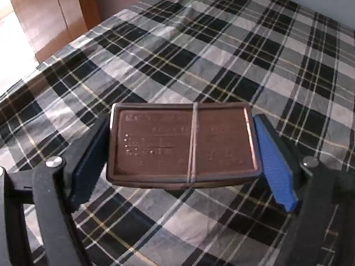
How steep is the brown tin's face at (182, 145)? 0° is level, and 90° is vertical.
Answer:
8°
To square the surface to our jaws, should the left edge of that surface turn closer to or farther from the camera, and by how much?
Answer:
Turn it 1° farther from the camera
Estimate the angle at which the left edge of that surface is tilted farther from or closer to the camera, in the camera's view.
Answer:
3° closer to the camera
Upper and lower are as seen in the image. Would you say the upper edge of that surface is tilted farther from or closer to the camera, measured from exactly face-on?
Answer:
Farther from the camera
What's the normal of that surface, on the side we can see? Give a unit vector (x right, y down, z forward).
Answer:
x=0.02, y=-0.35, z=-0.94
